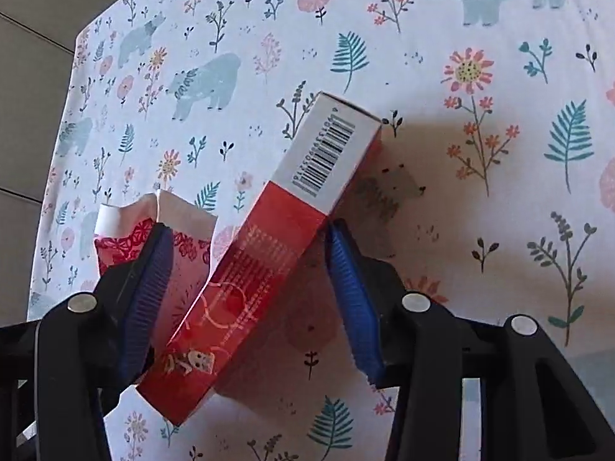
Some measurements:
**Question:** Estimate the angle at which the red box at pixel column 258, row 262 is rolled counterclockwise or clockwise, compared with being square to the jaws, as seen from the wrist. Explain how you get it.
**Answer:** Ends: upper column 352, row 104; lower column 155, row 411
Axis, lower to upper (right, down, forward): (0.52, -0.84, -0.18)
Fingers: (-0.14, -0.49, 0.86)
Result: clockwise by 30 degrees

